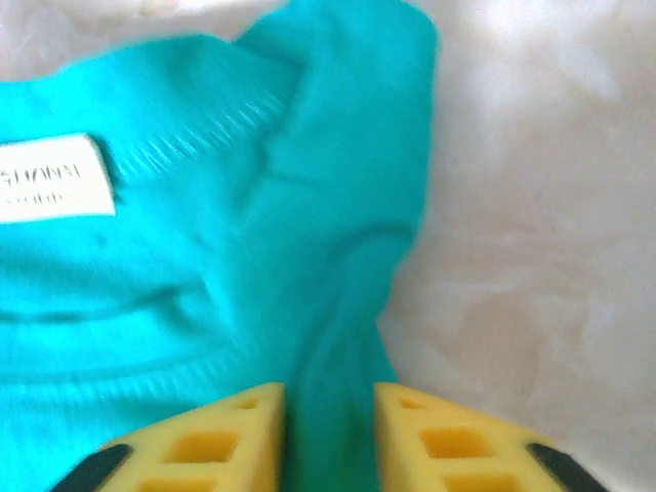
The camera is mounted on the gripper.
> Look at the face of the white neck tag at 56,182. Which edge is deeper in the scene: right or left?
The left edge
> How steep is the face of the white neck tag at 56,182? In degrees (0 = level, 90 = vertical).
13 deg
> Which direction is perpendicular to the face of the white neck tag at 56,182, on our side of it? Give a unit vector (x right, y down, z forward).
(-0.24, 0.16, -0.96)
